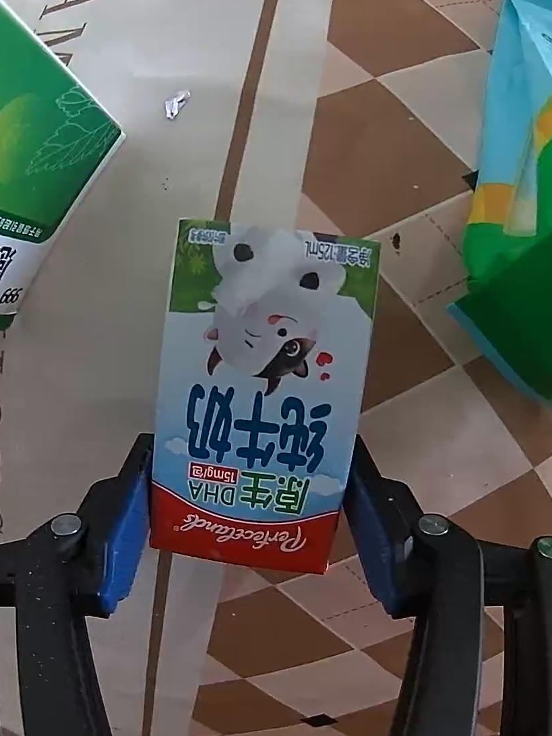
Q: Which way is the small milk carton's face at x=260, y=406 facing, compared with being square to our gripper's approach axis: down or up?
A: up
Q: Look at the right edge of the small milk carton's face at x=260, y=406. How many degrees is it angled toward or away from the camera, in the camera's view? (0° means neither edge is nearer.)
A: toward by 3°
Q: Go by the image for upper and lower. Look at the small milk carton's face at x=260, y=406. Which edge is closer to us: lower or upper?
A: upper
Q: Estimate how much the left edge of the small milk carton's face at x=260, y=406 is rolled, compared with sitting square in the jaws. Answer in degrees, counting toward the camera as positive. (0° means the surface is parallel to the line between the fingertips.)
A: -5
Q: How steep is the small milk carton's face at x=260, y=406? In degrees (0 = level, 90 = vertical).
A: 1°
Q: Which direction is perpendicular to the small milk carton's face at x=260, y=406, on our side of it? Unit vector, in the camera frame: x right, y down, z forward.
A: [-0.01, 0.14, -0.99]
